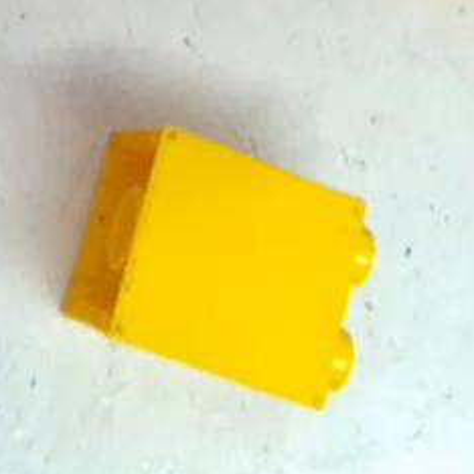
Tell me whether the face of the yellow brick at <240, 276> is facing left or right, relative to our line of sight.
Right.

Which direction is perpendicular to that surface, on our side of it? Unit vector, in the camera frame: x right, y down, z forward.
(0.36, 0.06, -0.93)

